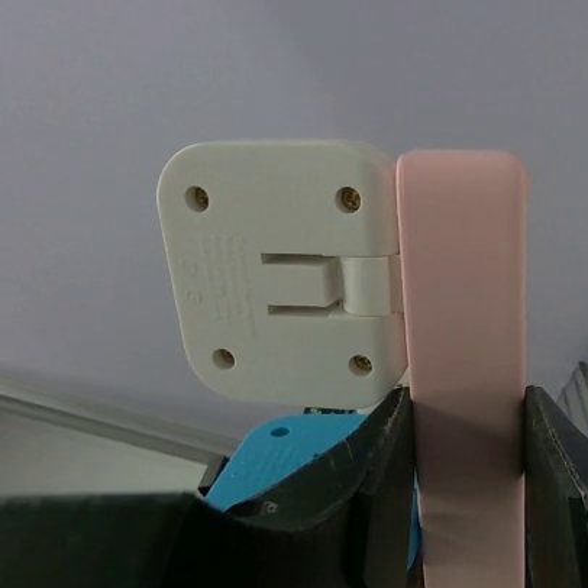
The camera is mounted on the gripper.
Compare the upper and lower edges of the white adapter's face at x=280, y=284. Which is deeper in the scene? the lower edge
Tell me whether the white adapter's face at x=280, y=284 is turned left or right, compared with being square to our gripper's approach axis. left
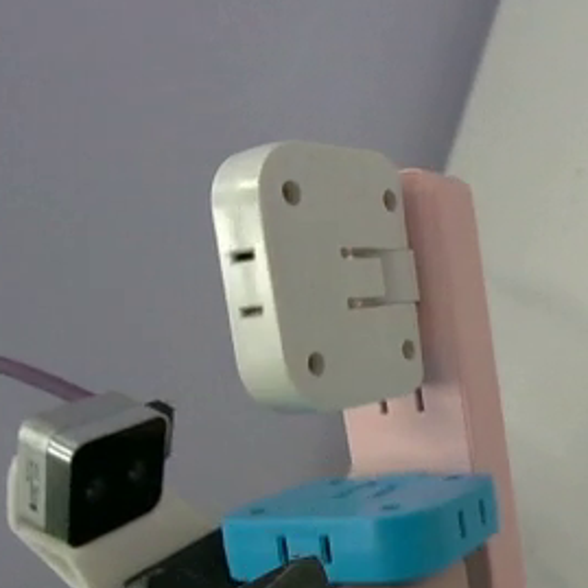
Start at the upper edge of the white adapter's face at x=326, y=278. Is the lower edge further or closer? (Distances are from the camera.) closer
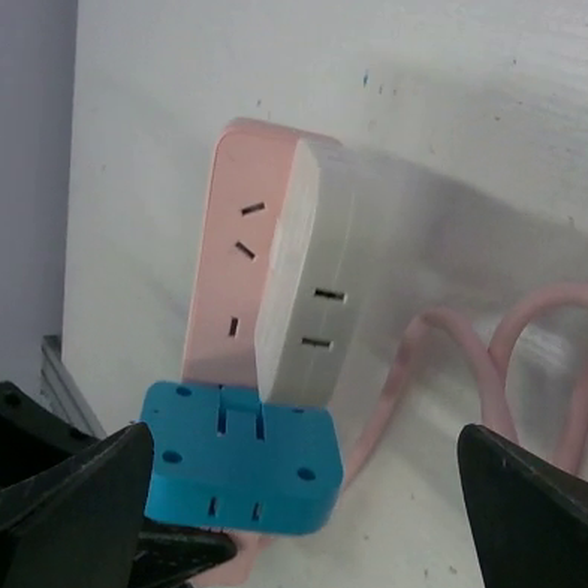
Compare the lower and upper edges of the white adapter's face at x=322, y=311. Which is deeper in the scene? the lower edge
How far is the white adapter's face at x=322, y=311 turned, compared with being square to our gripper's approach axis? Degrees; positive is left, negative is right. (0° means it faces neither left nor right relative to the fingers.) -1
